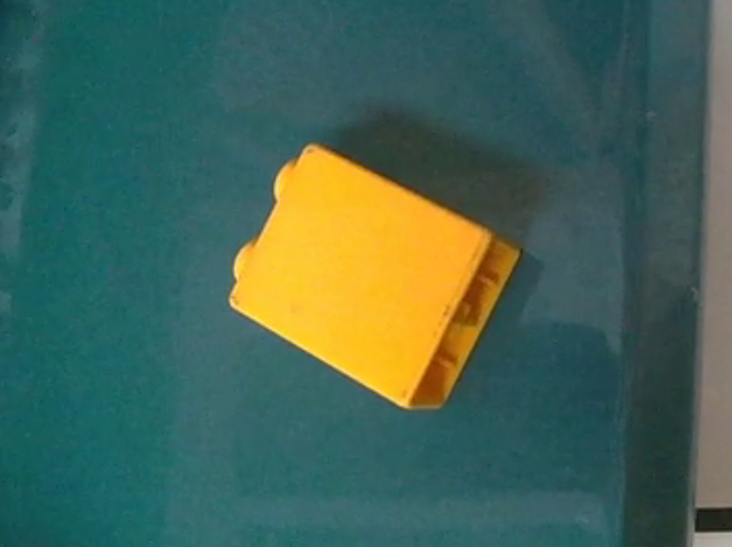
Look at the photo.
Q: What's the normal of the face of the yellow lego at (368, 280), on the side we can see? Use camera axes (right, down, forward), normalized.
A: (-0.42, -0.16, -0.89)
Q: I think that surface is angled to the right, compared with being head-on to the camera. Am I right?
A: Nope.
